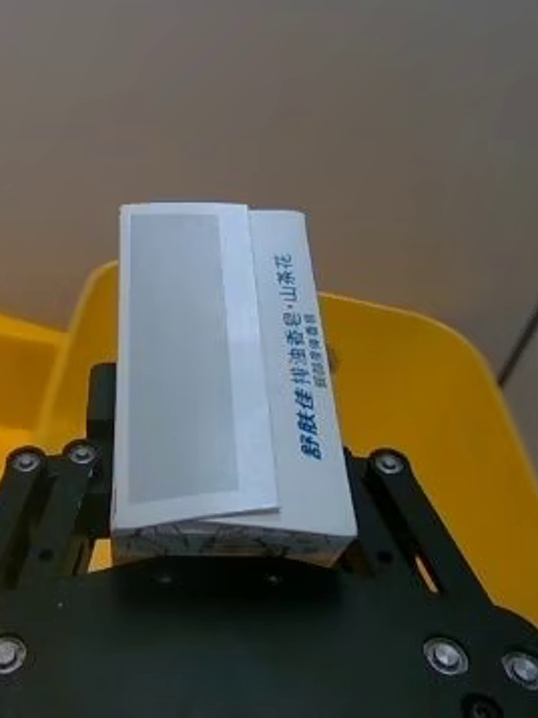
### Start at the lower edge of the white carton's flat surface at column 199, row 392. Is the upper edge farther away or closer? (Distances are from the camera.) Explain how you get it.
Normal (right, down, forward): [0.13, -0.50, -0.86]
Result: Farther away.

